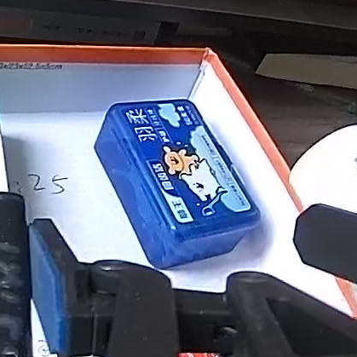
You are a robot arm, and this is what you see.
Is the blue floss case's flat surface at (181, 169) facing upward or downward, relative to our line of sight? up
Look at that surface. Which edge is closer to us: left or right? left
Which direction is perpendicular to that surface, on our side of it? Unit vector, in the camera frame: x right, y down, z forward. (0.39, -0.62, -0.68)
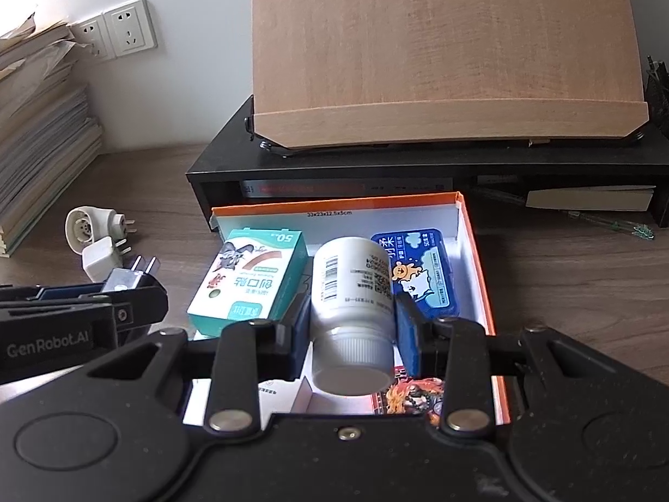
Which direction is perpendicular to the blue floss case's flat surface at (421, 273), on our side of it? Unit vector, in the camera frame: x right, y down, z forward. (-0.15, -0.70, -0.70)
